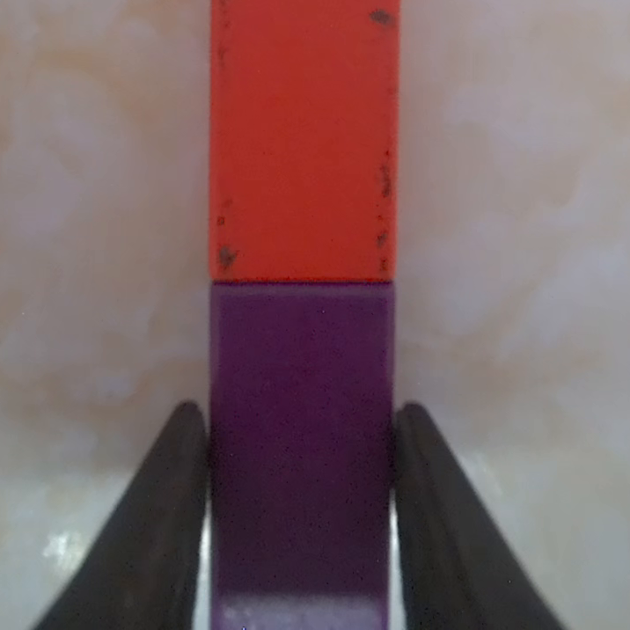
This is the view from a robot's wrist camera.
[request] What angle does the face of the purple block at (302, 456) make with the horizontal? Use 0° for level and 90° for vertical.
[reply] 1°.
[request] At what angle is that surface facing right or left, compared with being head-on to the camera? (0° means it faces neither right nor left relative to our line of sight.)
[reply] Right by 2°.
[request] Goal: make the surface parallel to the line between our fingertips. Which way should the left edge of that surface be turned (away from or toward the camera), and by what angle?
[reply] Turn it away from the camera by 2°.
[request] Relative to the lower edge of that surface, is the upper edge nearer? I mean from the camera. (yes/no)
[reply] Yes.
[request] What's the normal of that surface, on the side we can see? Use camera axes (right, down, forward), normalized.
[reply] (0.05, 0.33, -0.94)
